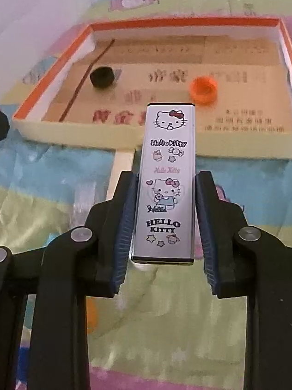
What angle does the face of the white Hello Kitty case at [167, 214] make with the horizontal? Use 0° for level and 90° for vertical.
15°
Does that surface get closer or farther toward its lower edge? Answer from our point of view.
closer
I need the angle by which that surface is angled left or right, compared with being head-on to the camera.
0°
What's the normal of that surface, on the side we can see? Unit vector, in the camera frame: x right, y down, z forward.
(-0.07, -0.31, -0.95)
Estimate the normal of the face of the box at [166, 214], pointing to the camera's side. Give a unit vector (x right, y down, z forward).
(-0.07, -0.31, -0.95)
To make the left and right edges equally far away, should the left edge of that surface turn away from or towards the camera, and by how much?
turn it towards the camera by 1°
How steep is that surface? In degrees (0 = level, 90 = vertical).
15°
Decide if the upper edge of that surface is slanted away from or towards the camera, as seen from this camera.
away from the camera
